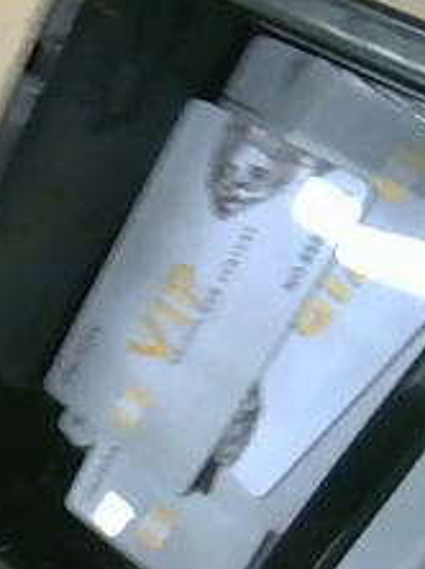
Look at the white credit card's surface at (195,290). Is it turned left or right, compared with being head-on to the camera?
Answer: left
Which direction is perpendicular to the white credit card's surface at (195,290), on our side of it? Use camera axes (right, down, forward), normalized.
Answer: (-0.49, -0.09, -0.87)
